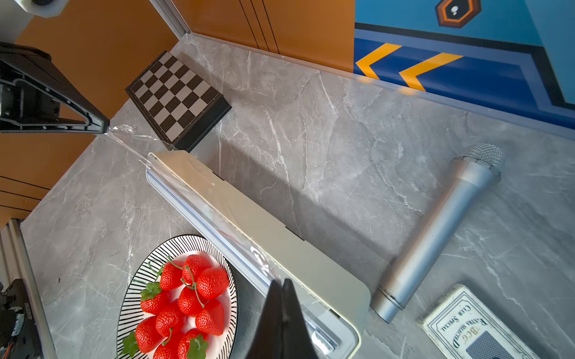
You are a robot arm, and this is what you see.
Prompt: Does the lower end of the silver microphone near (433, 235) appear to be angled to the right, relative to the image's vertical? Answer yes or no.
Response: No.

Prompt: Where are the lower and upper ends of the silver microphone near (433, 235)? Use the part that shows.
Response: (381, 317) and (491, 144)

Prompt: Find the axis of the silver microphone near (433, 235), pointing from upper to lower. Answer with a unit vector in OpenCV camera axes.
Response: x=-0.60, y=0.79, z=-0.07

